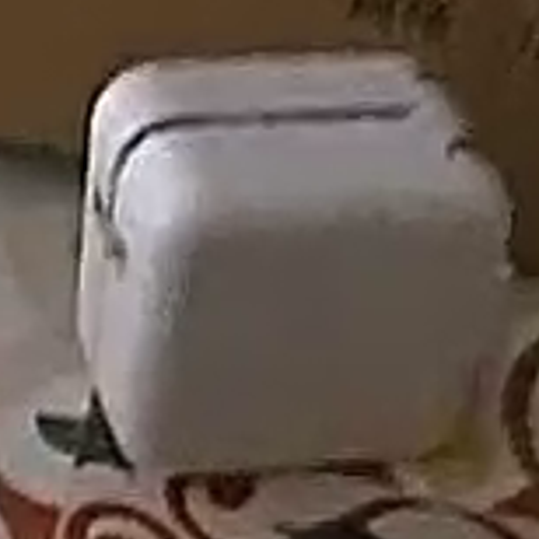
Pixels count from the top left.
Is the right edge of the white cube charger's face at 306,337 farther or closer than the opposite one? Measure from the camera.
farther
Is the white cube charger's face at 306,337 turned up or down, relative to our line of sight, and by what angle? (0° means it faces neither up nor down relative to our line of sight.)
down by 45 deg
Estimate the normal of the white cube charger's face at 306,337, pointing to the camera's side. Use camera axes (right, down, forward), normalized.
x=0.26, y=0.65, z=-0.71
